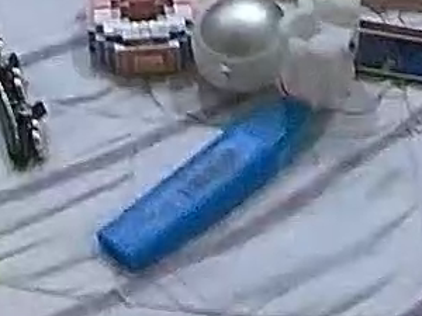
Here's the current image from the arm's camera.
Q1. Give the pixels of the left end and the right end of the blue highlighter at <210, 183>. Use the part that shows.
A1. <110, 258> and <307, 104>

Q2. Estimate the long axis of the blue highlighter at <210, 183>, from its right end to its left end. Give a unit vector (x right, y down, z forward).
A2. x=-0.68, y=0.57, z=-0.47

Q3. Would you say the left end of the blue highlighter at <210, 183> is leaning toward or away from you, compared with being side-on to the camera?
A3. Toward.

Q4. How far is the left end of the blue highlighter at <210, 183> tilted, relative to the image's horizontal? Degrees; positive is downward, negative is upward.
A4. 38

